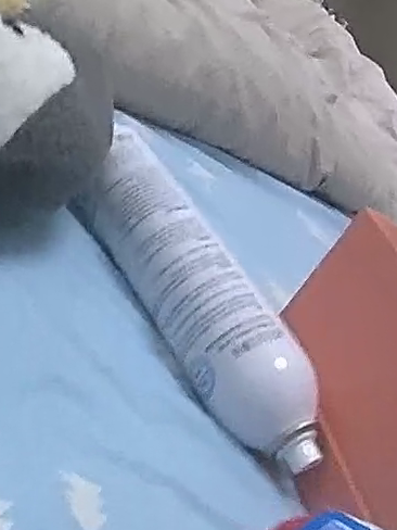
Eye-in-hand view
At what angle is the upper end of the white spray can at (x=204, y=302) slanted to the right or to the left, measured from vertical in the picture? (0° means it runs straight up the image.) 34 degrees to the left.
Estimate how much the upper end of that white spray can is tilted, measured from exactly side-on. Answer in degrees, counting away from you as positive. 27
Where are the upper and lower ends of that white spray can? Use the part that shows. (x=89, y=142) and (x=310, y=468)
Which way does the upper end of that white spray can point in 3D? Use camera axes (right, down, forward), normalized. (-0.51, -0.72, 0.47)
